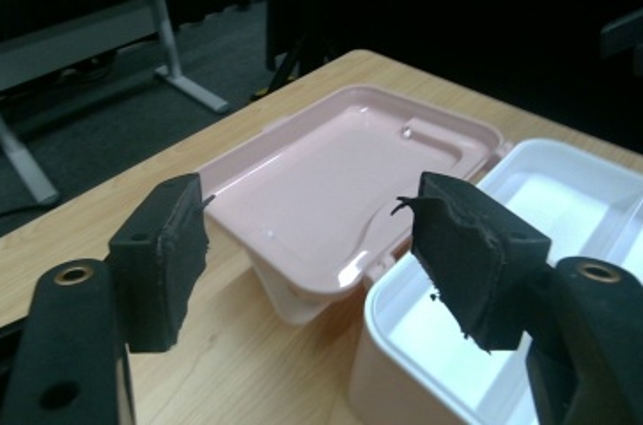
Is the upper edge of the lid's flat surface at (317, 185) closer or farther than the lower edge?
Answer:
farther
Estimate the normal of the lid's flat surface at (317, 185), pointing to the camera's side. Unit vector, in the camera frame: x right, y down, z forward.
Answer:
[0.01, -0.71, -0.71]
